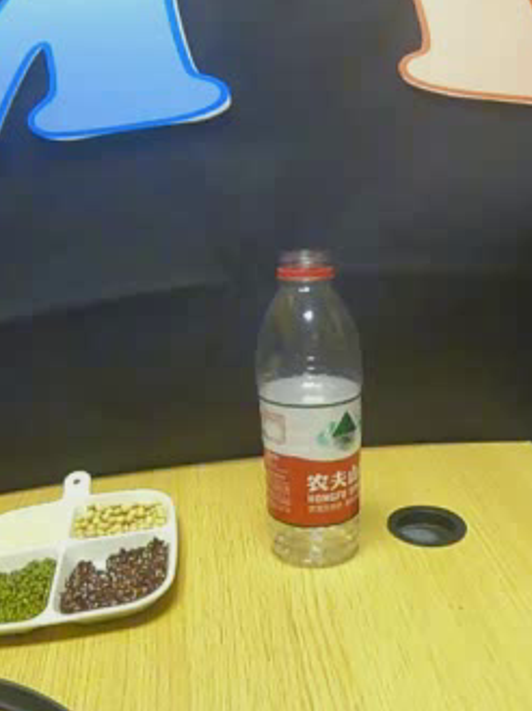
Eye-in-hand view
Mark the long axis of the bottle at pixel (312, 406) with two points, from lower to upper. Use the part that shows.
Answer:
(313, 565) and (307, 249)
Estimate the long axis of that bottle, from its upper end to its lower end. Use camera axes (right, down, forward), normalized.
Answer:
(0.03, 1.00, 0.09)
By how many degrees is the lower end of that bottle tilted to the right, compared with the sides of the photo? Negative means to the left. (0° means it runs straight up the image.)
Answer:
1
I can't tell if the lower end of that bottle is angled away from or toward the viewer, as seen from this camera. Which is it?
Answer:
Away from the viewer
